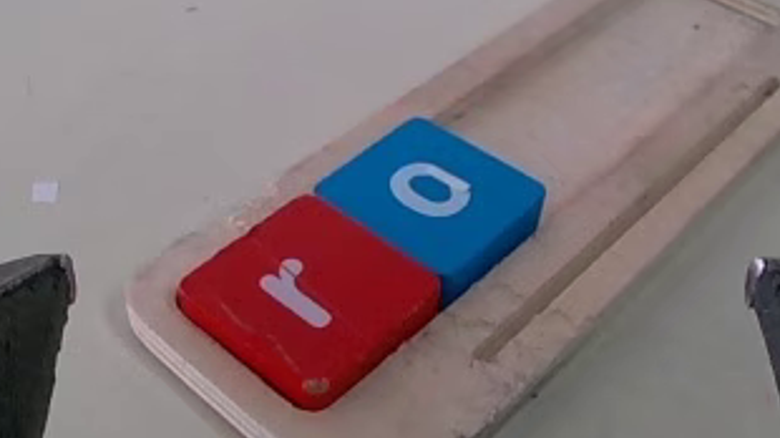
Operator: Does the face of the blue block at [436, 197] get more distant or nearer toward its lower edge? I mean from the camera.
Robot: nearer
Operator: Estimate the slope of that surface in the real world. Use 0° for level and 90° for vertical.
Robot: 1°
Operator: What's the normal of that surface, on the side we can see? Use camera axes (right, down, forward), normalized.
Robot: [0.12, -0.71, -0.69]
